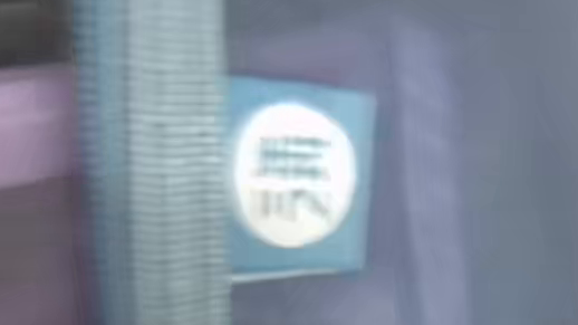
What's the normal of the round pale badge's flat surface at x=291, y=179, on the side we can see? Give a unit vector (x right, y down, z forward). [0.56, -0.06, -0.83]
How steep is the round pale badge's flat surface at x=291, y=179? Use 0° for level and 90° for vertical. 6°
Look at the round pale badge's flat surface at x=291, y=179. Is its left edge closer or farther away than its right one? closer
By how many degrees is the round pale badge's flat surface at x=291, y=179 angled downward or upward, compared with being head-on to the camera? 3° up
